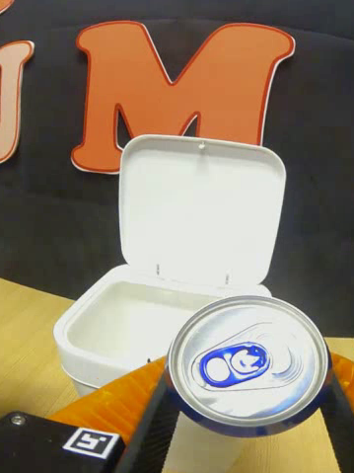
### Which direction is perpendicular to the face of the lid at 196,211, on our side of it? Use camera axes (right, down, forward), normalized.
(-0.24, 0.42, -0.87)

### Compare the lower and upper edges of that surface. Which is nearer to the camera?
the upper edge

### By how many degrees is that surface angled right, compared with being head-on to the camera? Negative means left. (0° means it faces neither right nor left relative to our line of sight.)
-12

